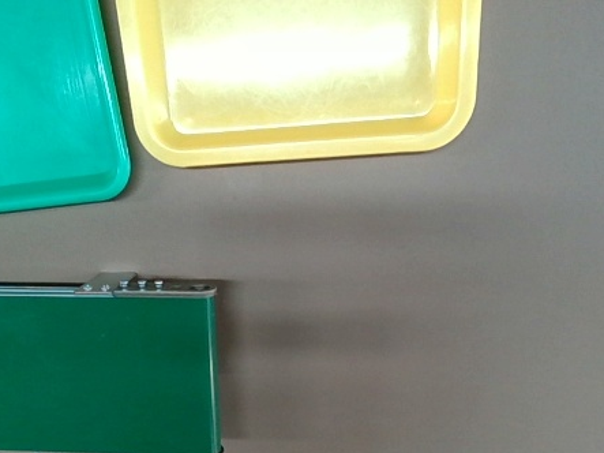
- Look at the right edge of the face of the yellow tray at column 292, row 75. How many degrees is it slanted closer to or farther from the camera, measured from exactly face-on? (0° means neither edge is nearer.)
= 2° closer.
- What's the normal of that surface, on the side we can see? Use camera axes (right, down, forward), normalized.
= (-0.02, 0.16, -0.99)
